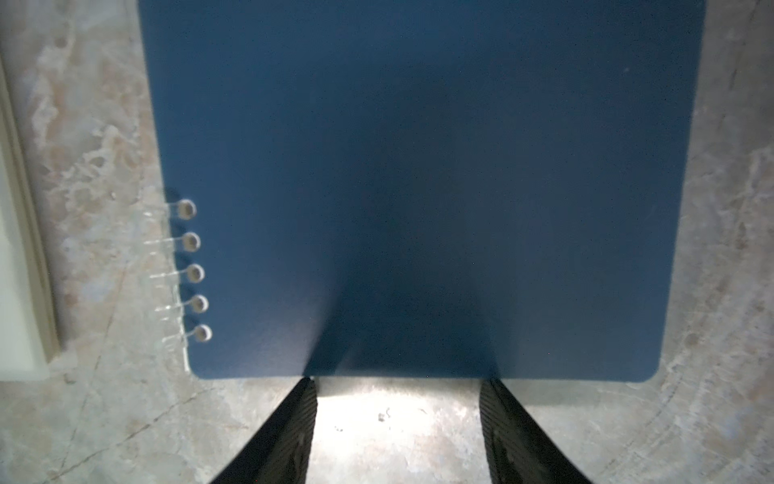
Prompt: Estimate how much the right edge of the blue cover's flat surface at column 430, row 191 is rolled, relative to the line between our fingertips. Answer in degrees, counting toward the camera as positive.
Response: 2

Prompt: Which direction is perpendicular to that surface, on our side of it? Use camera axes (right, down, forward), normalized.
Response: (-0.05, 0.17, -0.98)

